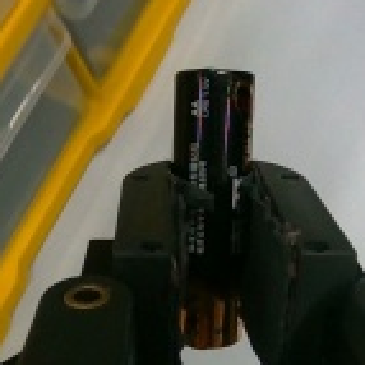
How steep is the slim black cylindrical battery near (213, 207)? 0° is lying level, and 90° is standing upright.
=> 36 degrees.
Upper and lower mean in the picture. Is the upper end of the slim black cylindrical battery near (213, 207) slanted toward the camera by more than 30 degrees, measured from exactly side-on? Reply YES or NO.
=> NO
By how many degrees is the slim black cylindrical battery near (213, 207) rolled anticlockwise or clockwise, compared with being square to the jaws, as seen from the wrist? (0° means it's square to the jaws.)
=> 2 degrees anticlockwise.
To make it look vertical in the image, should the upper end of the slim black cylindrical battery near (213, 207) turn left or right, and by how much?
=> Turn it 1 degree right.
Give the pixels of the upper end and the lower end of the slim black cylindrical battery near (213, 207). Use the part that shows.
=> (212, 69) and (214, 346)
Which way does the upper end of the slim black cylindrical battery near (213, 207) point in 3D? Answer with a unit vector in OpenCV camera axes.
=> (-0.03, -0.96, -0.27)
